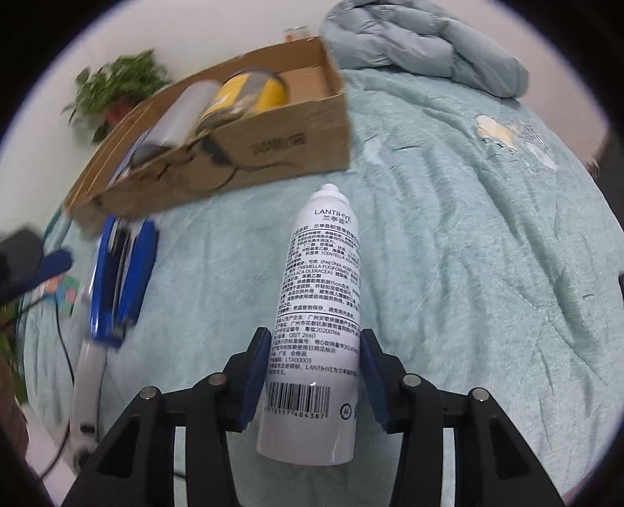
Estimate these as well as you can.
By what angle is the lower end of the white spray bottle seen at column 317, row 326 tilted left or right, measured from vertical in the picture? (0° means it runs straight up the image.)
left by 6°
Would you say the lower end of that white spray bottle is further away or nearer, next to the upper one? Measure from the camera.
nearer
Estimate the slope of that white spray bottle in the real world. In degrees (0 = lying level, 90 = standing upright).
4°
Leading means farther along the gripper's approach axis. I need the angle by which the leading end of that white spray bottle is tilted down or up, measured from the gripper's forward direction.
up by 44°
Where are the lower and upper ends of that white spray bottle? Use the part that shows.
column 302, row 465 and column 330, row 184
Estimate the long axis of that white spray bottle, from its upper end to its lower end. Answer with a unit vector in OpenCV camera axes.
[-0.10, 0.81, -0.57]
